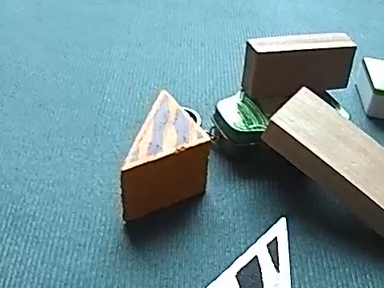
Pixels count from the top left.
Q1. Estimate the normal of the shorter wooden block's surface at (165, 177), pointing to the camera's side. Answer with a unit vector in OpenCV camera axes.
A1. x=0.53, y=0.55, z=-0.65

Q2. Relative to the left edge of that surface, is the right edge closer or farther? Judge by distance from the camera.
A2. farther

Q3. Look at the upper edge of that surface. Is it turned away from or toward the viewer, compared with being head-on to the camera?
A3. toward the viewer

